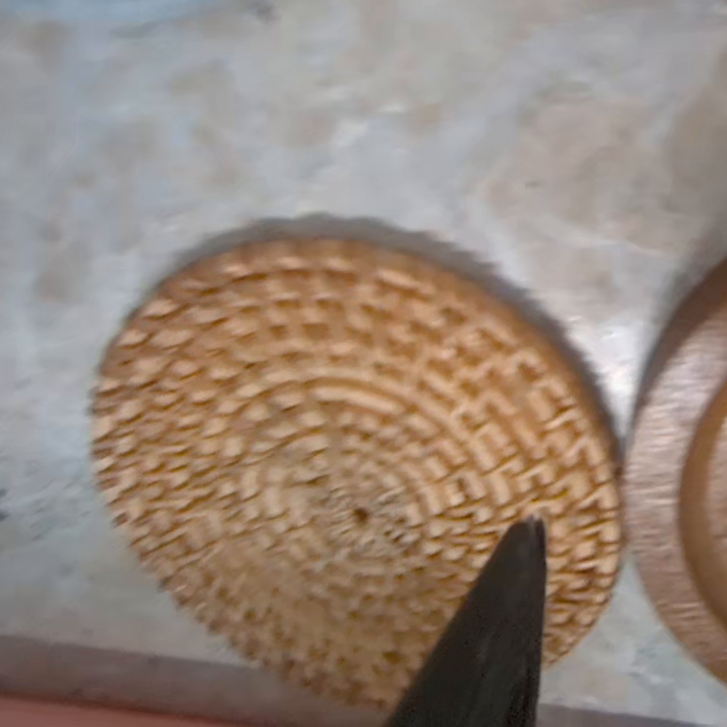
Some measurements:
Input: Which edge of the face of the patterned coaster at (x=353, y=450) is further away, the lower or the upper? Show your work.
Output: Normal (right, down, forward): [-0.42, 0.55, -0.73]
Result: The lower edge.
